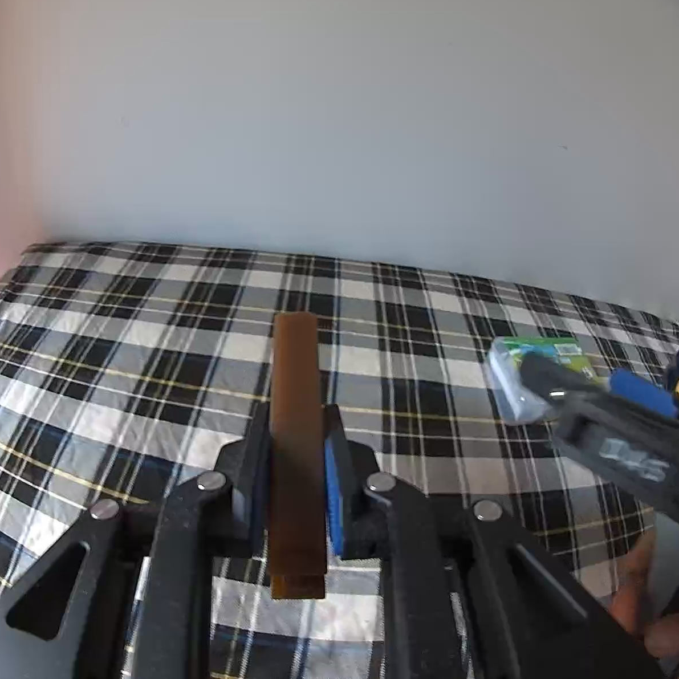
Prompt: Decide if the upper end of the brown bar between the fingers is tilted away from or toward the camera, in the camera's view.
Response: Away.

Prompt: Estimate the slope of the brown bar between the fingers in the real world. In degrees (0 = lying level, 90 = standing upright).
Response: 9°.

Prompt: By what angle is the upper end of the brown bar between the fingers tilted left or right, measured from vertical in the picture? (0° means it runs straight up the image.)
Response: 1° left.

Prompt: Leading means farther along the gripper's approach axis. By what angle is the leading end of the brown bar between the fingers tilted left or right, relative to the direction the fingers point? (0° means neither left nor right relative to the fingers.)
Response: 1° left.

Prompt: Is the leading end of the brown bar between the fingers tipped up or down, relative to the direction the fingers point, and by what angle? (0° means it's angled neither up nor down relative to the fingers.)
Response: 36° up.

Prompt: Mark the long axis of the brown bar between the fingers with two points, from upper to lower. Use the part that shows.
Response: x=295, y=312 and x=298, y=598

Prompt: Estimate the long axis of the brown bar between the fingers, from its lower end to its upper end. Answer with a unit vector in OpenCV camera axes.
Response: (-0.09, -0.81, 0.59)

